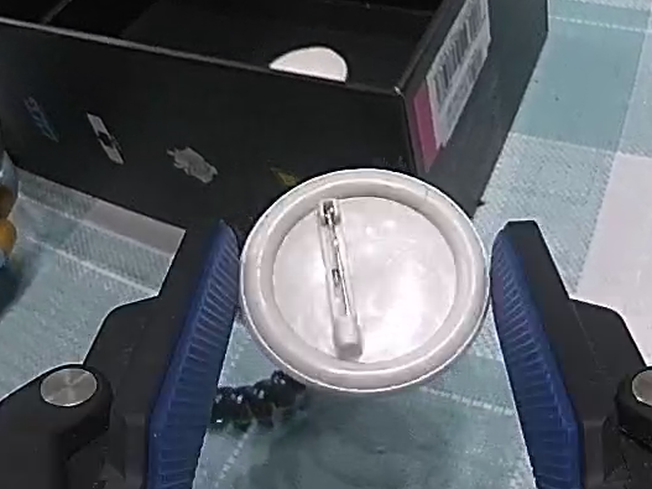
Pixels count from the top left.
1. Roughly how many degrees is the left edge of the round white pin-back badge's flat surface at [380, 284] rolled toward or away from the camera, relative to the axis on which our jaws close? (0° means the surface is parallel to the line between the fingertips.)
5 degrees away
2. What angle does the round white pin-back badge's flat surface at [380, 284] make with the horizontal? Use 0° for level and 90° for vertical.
13 degrees
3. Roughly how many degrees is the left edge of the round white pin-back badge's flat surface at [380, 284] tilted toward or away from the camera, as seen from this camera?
4 degrees away
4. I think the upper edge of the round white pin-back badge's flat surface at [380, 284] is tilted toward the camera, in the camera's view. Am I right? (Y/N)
N
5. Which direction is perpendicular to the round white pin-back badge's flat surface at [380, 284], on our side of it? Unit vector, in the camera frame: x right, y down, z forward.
x=-0.12, y=-0.41, z=-0.90
